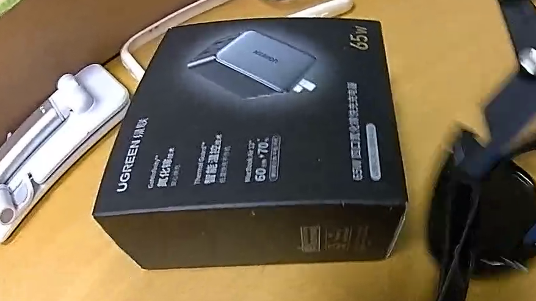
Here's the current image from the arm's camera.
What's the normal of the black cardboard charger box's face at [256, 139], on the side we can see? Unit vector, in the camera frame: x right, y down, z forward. x=-0.06, y=-0.64, z=-0.77
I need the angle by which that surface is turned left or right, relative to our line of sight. Left by 7°.
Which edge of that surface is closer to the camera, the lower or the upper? Lower.
